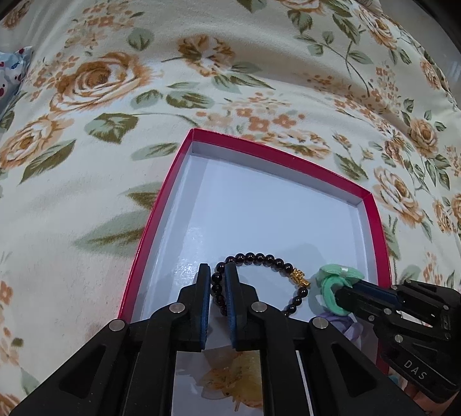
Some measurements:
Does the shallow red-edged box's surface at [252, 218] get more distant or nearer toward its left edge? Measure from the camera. nearer
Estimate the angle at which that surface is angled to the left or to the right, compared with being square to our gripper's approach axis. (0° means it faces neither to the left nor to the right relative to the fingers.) to the right by 13 deg
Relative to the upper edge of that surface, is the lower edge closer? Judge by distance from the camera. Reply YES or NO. YES
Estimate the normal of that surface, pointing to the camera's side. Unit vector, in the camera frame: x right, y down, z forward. (0.24, -0.49, -0.84)
